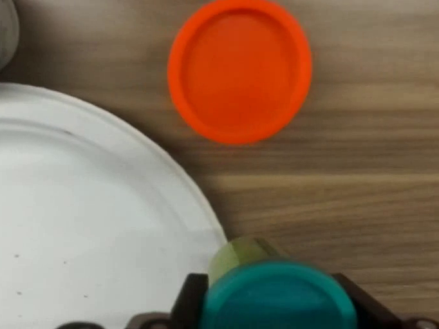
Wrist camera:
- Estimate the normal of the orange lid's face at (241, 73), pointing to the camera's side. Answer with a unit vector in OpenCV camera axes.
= [0.01, 0.23, -0.97]
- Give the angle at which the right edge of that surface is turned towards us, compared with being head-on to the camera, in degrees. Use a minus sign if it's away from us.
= -3
